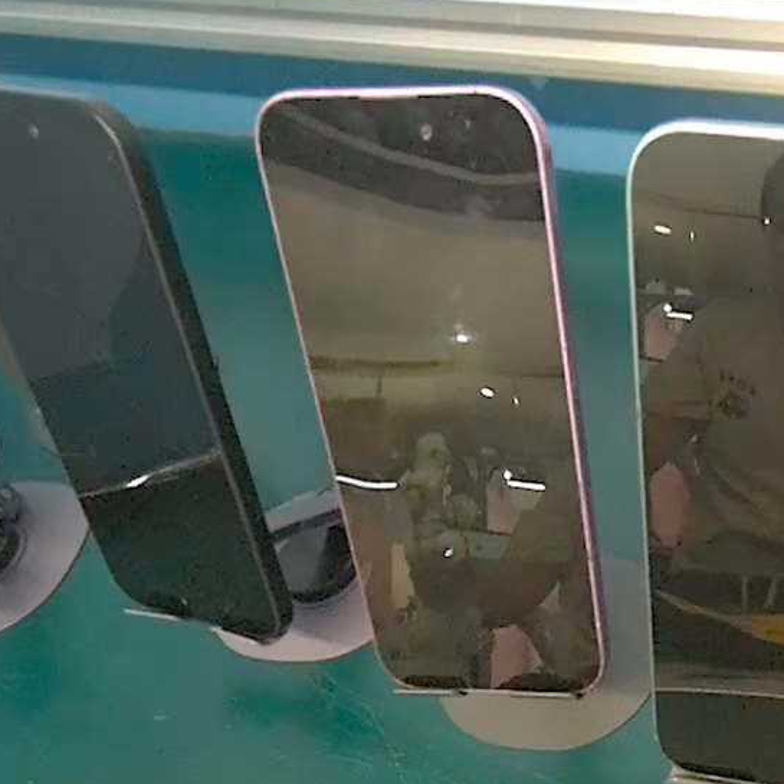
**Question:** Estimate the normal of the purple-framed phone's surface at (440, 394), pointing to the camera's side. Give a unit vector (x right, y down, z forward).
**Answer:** x=-0.44, y=0.22, z=-0.87

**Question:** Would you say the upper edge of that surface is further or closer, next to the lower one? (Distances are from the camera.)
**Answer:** Closer

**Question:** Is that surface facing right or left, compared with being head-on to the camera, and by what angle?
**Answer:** Left by 24 degrees

